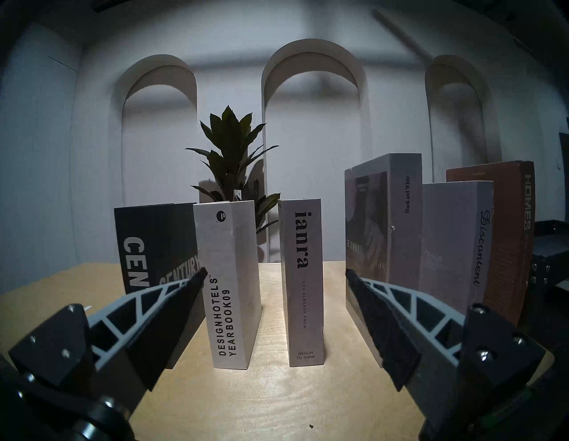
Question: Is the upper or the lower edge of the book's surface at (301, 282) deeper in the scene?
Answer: lower

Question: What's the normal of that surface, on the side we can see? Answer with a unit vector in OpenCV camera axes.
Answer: (0.06, 0.09, -0.99)

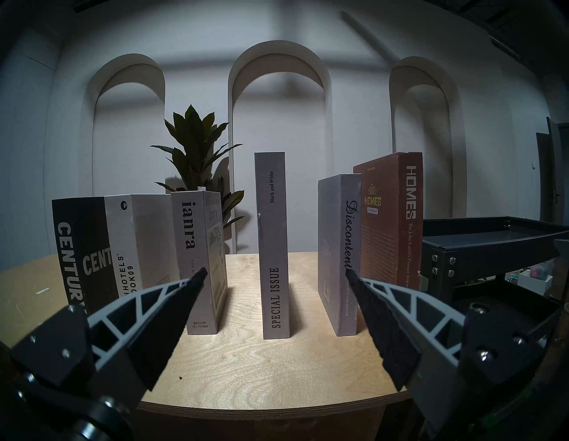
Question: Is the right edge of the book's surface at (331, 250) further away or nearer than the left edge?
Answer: nearer

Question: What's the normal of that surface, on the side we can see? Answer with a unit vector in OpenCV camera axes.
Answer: (-1.00, 0.03, -0.06)

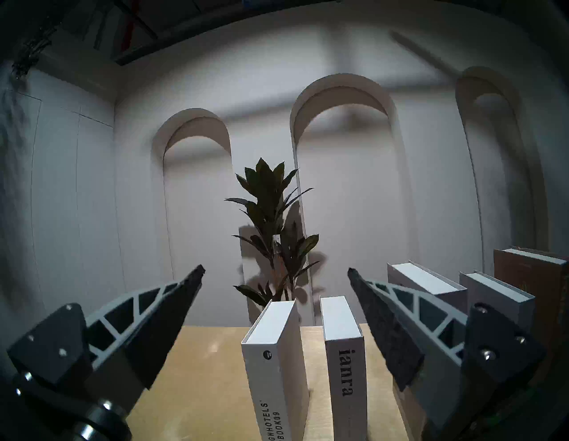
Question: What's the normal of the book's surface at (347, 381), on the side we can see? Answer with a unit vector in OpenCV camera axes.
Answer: (-0.11, -0.01, -0.99)

